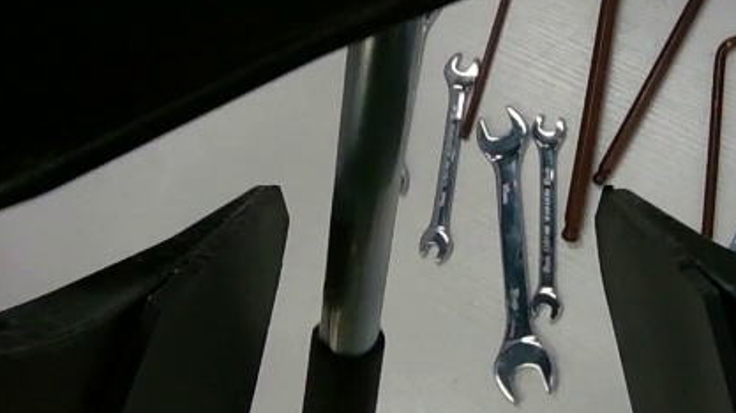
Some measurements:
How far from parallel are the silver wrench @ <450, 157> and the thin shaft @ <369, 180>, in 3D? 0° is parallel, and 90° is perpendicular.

38 degrees

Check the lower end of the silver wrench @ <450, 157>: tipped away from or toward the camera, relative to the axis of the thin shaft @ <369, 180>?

toward the camera

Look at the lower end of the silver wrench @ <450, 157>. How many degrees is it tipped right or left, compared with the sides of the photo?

left by 8 degrees

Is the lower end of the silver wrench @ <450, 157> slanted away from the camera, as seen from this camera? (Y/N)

N

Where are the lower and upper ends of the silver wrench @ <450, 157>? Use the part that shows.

<434, 261> and <465, 54>

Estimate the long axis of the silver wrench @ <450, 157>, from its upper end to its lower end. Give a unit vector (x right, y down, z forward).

(-0.16, 0.98, -0.07)

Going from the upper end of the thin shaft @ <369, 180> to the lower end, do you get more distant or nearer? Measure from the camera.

more distant

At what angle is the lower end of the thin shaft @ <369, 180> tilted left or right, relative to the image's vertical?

left by 7 degrees

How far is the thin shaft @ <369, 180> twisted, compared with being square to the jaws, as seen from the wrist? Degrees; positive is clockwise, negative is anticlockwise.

10

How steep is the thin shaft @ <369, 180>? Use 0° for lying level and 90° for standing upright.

34 degrees

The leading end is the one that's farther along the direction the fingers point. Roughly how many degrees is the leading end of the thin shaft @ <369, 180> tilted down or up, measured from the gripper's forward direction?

up by 66 degrees

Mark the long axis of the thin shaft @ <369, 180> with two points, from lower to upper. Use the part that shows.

<349, 354> and <388, 13>

